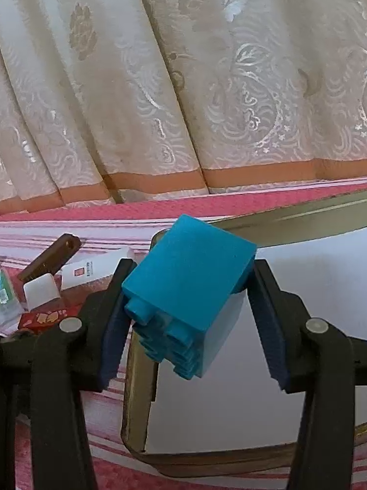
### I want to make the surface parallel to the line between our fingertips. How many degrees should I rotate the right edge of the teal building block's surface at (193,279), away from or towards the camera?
0°

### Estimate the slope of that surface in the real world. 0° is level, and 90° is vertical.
21°

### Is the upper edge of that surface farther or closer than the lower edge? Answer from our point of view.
farther

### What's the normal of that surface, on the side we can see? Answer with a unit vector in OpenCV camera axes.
[-0.01, -0.59, -0.81]

